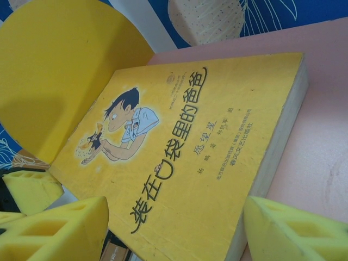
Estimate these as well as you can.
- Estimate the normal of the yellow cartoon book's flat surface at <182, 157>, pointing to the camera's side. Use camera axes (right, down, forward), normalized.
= [-0.53, -0.56, -0.64]
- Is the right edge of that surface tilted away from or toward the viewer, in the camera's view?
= toward the viewer
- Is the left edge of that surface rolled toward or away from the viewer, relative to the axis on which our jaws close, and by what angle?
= 32° away from the viewer
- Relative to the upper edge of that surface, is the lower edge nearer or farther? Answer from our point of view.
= nearer
